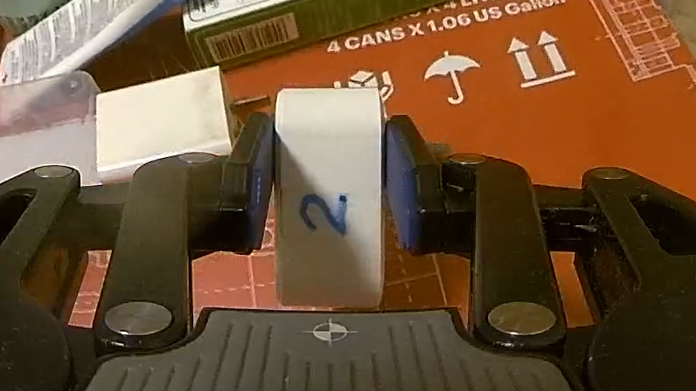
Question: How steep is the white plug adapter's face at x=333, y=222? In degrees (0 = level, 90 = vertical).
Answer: 41°

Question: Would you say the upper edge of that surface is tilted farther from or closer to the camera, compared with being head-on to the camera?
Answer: closer to the camera

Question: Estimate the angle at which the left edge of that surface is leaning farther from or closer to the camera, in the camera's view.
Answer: 3° farther from the camera

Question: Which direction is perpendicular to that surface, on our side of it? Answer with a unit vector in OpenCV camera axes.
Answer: x=-0.03, y=0.29, z=-0.96

